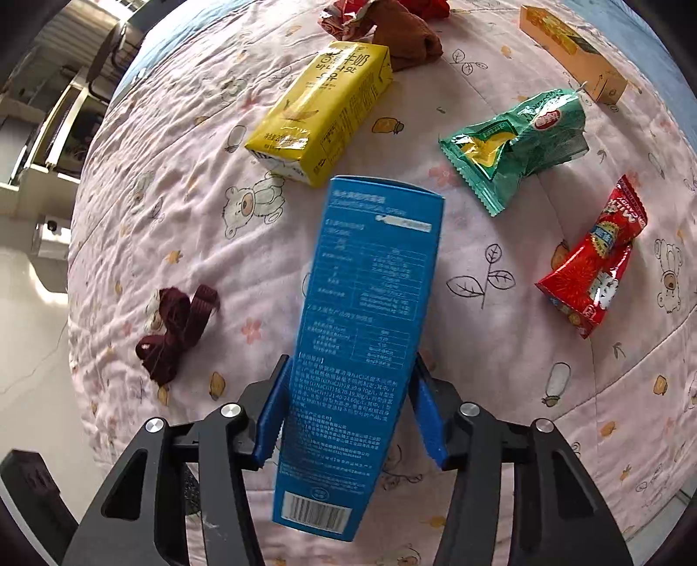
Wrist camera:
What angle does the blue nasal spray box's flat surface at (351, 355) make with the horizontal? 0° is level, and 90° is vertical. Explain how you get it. Normal (right, down, forward): x=-0.11, y=-0.06, z=-0.99
Up: x=-0.25, y=-0.11, z=-0.96
Result: 9 deg.
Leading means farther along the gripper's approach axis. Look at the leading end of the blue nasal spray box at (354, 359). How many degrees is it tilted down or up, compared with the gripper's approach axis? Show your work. Ends: upper (389, 180); lower (313, 534)
Axis, lower to upper (right, down, forward): x=0.20, y=-0.98, z=0.04
Fingers: x=-0.01, y=-0.22, z=0.98
Result: Up by 75 deg.
